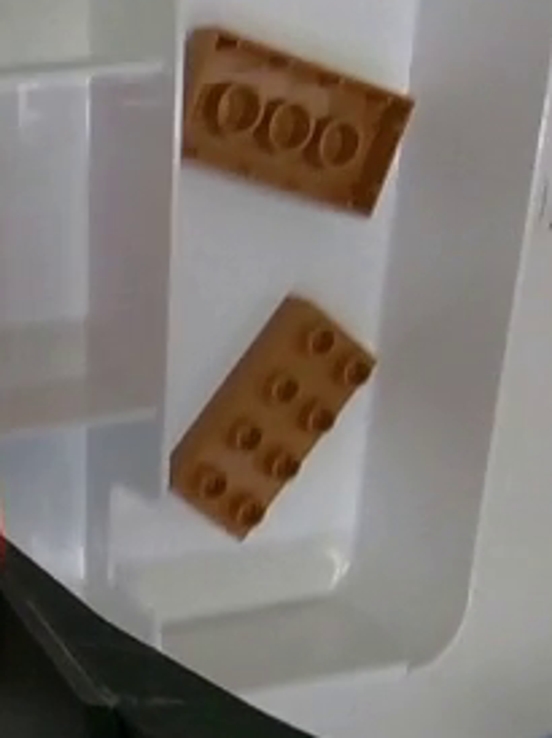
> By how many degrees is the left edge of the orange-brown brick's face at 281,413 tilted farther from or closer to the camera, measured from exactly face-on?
32 degrees closer to the camera
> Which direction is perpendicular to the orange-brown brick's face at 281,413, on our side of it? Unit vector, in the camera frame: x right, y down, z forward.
x=0.52, y=0.15, z=-0.84
